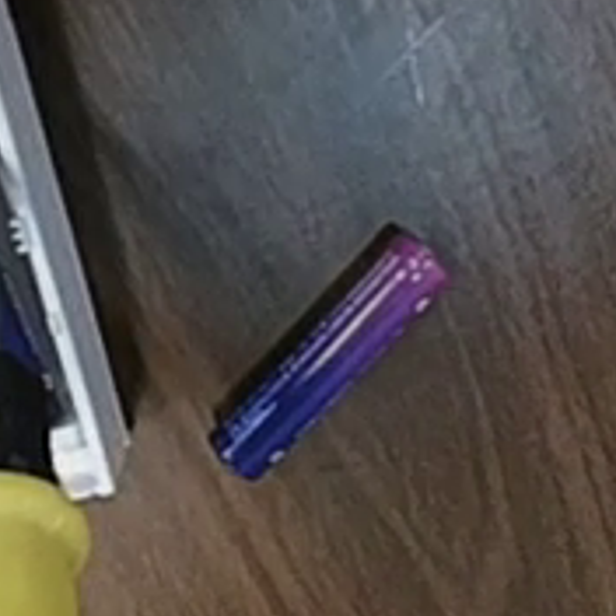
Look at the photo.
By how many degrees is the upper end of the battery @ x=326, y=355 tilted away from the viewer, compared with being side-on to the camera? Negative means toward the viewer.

-6

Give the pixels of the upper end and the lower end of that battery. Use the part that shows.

x=426, y=247 and x=222, y=461

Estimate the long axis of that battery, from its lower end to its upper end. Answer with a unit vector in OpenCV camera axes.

x=0.68, y=-0.73, z=-0.09

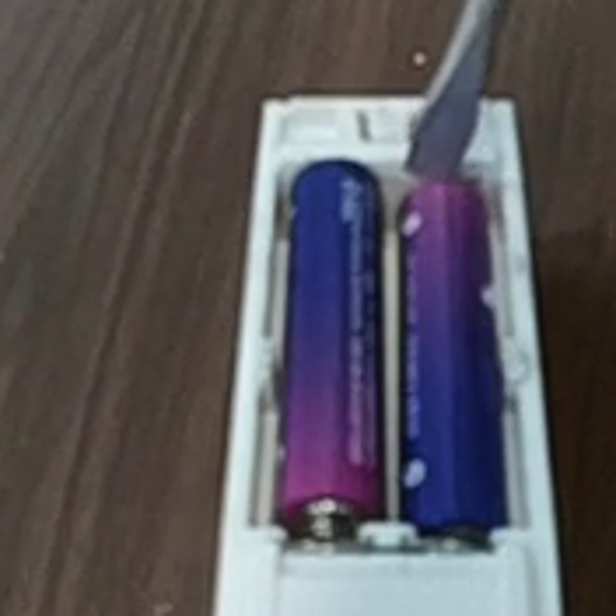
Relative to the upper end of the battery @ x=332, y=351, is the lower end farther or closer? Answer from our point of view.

Closer

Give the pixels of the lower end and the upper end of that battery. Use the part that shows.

x=327, y=540 and x=337, y=162

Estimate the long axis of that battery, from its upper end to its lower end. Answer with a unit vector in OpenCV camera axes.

x=-0.03, y=0.77, z=-0.63

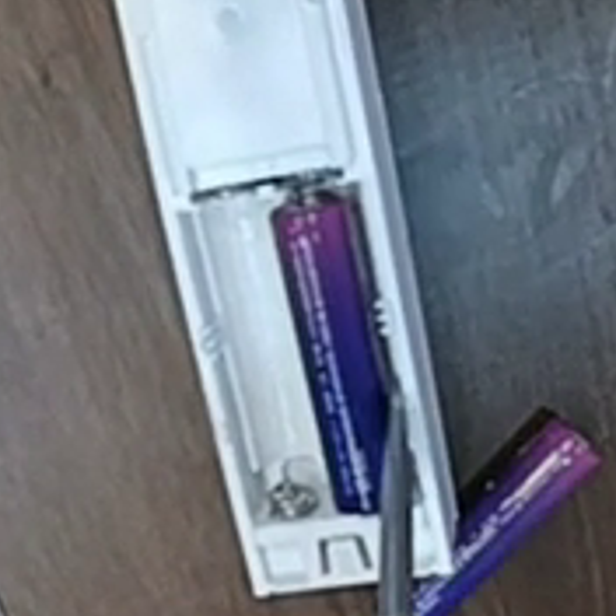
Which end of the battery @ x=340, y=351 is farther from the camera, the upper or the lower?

Lower

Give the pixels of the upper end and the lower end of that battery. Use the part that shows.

x=312, y=189 and x=368, y=513

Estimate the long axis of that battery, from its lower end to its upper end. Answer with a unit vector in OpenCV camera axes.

x=-0.17, y=-0.97, z=-0.20

